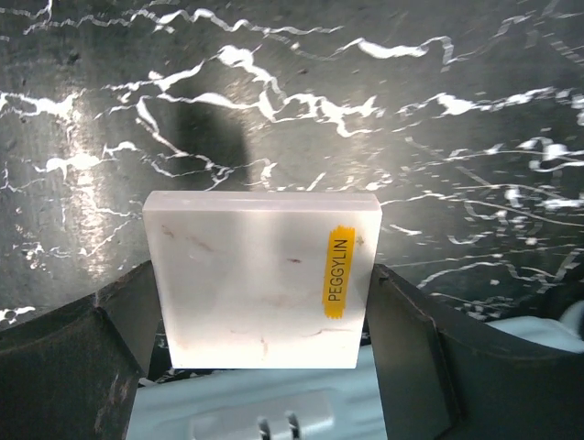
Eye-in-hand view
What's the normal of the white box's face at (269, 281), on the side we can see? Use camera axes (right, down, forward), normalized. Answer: x=0.05, y=0.49, z=-0.87
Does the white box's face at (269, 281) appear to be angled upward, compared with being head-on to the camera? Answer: no
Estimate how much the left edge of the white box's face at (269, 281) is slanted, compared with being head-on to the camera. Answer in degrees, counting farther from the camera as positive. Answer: 0
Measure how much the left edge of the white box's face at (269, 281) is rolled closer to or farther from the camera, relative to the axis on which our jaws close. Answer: closer by 1°
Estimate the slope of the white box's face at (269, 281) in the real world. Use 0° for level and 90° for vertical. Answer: 16°
